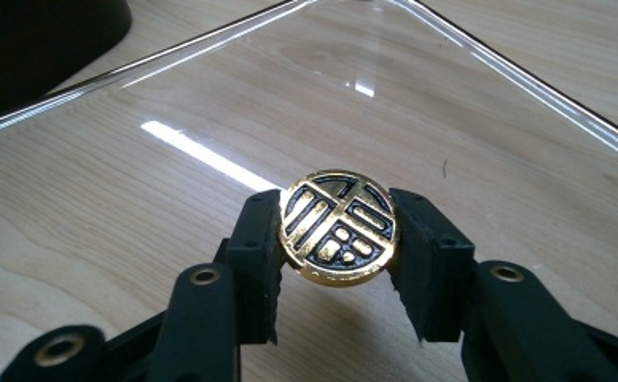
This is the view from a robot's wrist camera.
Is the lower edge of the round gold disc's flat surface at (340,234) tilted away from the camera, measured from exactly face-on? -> no
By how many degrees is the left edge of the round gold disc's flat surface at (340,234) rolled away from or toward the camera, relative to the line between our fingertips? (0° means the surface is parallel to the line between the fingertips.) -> 4° toward the camera
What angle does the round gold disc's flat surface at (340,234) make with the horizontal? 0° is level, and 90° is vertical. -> 5°
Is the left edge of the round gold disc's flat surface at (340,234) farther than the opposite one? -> no
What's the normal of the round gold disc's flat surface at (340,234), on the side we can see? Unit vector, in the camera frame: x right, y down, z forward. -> [0.08, -0.60, -0.80]
